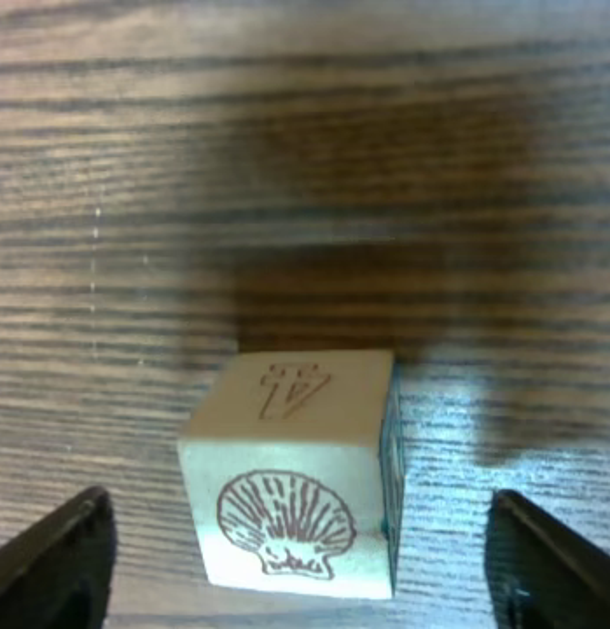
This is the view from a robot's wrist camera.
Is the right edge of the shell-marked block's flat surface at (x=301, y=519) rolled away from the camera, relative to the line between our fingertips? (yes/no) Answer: No.
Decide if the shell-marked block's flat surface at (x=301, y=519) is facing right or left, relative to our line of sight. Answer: Left.
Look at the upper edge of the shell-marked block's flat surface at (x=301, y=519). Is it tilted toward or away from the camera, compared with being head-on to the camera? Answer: Toward.
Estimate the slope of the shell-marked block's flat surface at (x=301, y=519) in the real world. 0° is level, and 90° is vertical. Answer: 1°.
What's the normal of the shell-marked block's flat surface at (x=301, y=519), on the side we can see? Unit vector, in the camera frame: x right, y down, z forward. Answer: (-0.19, 0.37, -0.91)
